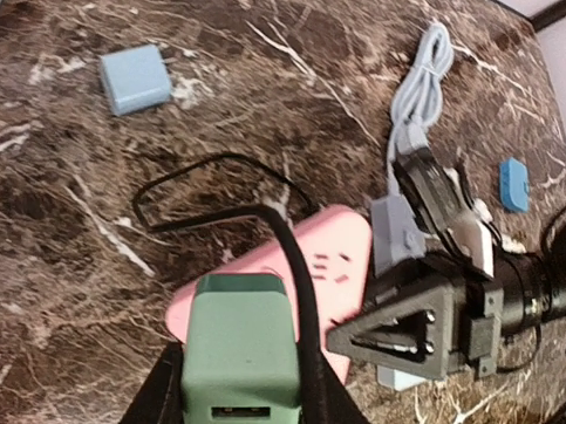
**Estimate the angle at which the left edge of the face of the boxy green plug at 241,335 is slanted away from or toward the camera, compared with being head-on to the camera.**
Away from the camera by 2°.

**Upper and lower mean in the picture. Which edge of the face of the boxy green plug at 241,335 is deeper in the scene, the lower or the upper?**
The upper edge.

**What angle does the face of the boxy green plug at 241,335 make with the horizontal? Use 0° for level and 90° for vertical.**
62°.

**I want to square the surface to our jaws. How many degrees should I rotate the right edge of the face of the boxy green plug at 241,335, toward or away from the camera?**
Turn it away from the camera by 1°.

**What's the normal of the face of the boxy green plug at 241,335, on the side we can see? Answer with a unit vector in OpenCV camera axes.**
x=0.01, y=-0.92, z=-0.40

